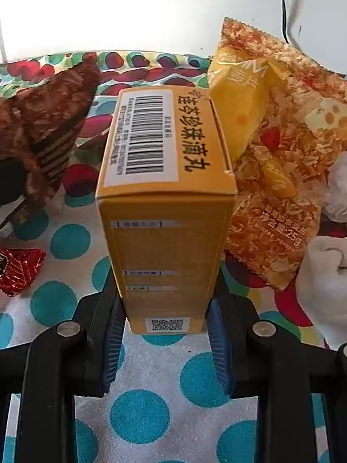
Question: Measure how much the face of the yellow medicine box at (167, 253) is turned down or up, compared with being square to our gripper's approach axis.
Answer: Down by 30 deg

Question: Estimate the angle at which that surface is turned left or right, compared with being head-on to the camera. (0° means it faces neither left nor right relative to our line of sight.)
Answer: Right by 1 deg

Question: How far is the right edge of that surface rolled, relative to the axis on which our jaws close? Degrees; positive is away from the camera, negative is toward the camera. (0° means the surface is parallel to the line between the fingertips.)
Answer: 0

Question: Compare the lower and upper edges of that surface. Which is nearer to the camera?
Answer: Upper

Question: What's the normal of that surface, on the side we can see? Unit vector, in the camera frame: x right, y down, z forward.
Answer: [0.02, 0.79, -0.62]

